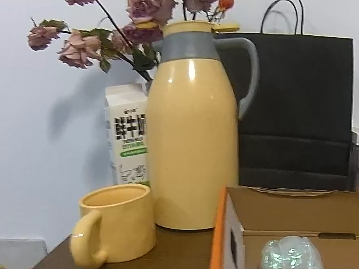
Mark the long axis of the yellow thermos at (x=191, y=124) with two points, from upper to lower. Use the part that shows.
(x=196, y=20) and (x=189, y=230)
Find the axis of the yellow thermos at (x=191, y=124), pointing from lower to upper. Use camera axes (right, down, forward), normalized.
[0.01, -1.00, 0.04]
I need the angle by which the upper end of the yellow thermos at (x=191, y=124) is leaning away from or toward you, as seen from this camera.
away from me by 5°
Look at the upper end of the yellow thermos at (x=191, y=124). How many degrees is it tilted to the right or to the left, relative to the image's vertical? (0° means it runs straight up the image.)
to the right by 2°
